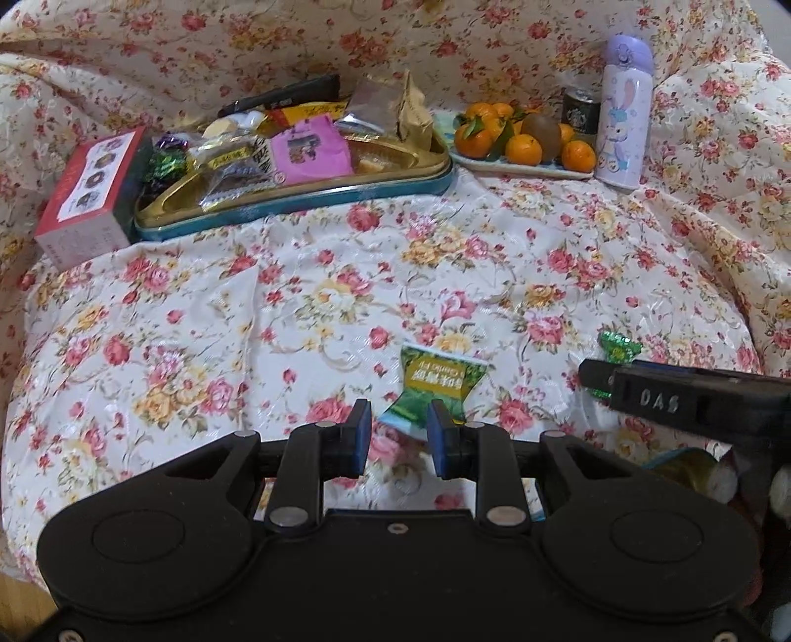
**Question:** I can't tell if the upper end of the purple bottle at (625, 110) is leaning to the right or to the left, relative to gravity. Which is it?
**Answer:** left

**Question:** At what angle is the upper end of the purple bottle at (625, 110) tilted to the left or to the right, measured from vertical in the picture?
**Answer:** right by 6°

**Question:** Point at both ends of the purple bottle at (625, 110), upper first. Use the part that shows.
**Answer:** (629, 36) and (614, 185)

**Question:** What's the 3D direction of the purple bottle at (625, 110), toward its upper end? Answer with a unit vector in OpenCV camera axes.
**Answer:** (0.01, -0.83, -0.56)

